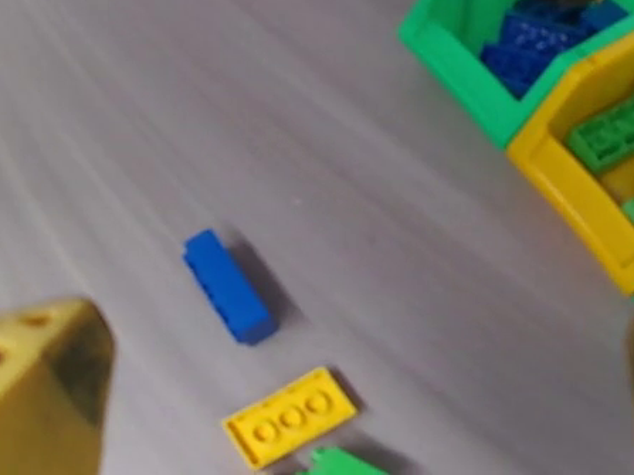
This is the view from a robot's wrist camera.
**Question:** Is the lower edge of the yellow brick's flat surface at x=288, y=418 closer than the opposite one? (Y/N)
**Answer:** Y

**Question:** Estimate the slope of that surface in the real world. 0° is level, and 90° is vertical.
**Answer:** 2 degrees

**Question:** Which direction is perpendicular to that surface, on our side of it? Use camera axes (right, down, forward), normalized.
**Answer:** x=-0.10, y=-0.44, z=-0.89

